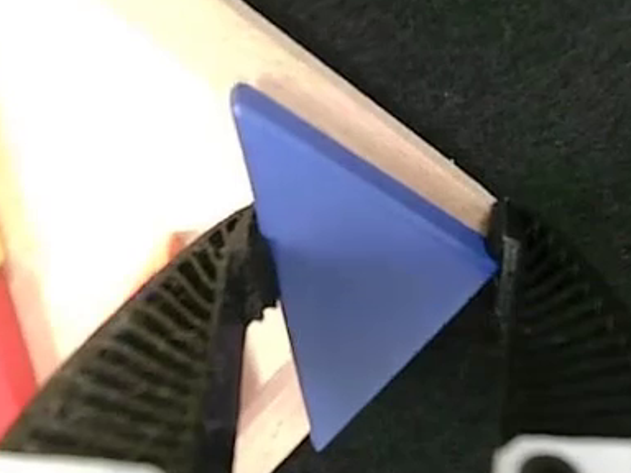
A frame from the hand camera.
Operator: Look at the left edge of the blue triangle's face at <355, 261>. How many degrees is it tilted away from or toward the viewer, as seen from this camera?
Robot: 0°.
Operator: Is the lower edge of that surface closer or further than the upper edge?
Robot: Further.
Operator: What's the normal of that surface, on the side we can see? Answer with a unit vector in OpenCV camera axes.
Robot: x=-0.05, y=0.53, z=-0.85
